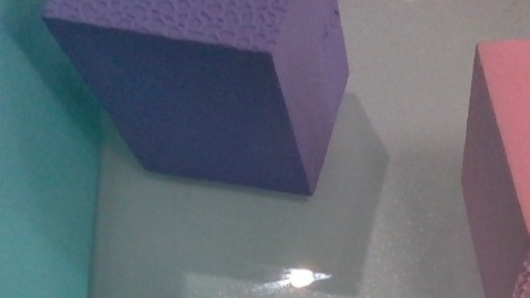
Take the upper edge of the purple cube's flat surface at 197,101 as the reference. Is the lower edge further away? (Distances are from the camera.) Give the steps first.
Normal (right, down, forward): (-0.27, 0.78, -0.56)
Result: Yes
